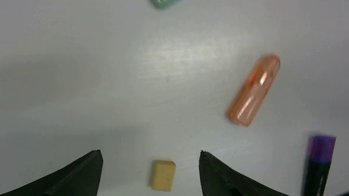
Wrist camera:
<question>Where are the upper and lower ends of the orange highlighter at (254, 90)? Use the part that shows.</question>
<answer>(274, 54) and (236, 123)</answer>
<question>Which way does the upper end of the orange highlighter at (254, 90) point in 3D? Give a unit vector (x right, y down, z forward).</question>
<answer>x=0.47, y=-0.88, z=0.08</answer>
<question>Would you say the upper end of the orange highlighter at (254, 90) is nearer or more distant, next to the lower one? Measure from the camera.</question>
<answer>More distant</answer>
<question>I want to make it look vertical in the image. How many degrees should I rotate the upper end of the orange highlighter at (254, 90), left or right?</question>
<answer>Turn it 29° left</answer>
